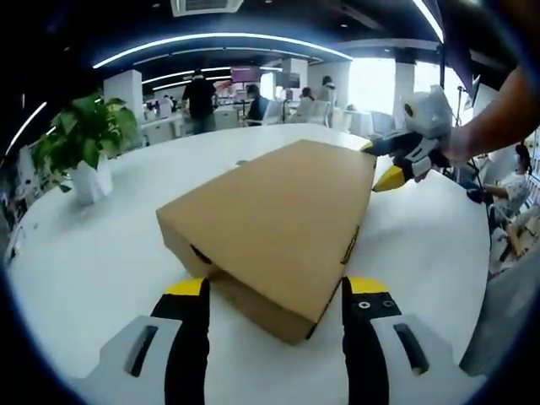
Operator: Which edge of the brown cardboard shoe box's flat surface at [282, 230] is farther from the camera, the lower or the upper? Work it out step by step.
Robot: Normal (right, down, forward): (-0.01, -0.82, -0.57)
Result: the upper edge
